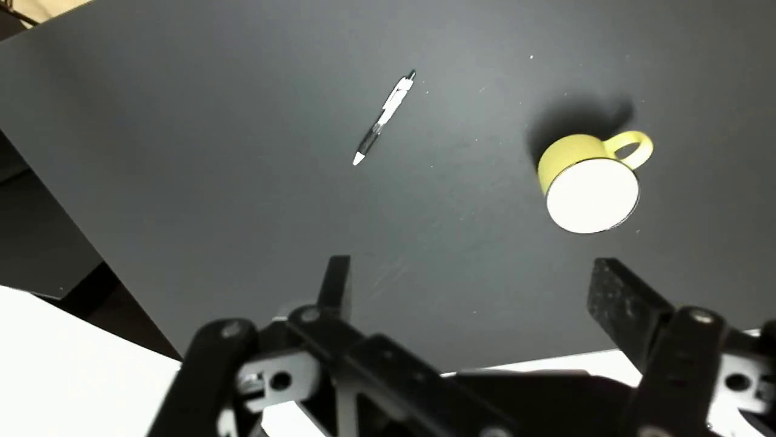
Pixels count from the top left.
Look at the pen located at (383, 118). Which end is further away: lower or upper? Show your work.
Ends: upper (413, 70); lower (353, 165)
Axis, lower to upper (right, down, forward): (0.52, -0.70, -0.48)
Result: The lower end.
